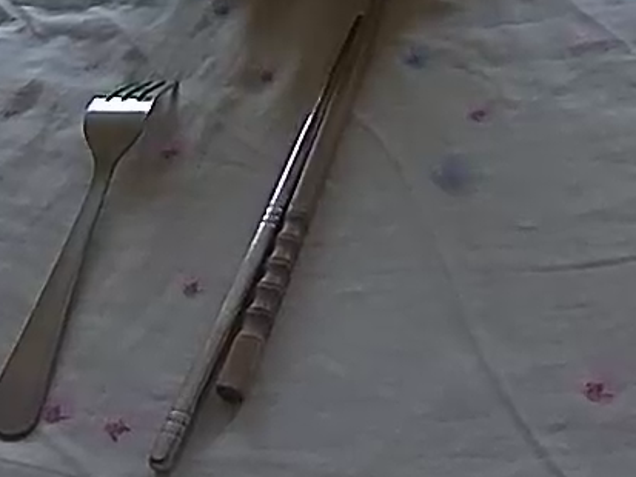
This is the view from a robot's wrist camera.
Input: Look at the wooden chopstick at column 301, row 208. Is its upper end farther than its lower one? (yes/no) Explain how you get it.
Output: Ends: upper column 373, row 13; lower column 224, row 399
Axis, lower to upper (right, down, forward): [0.22, -0.67, 0.71]
Result: Yes
